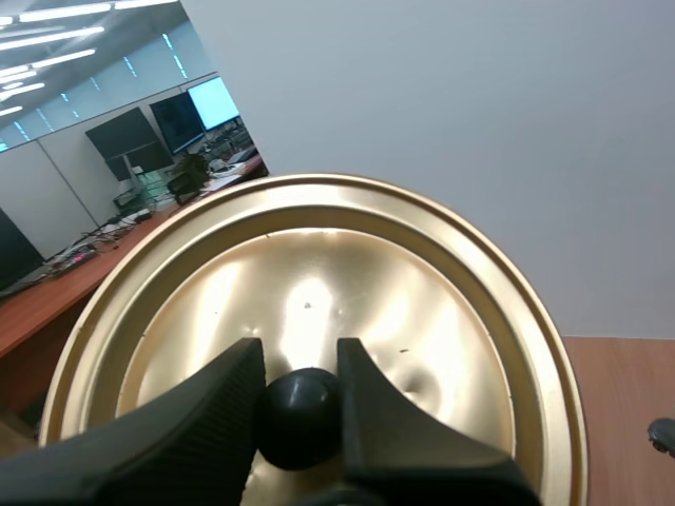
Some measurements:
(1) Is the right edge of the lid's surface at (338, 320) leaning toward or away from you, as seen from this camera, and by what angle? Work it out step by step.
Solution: Normal (right, down, forward): x=-0.10, y=-0.33, z=-0.94
Result: Toward by 6°.
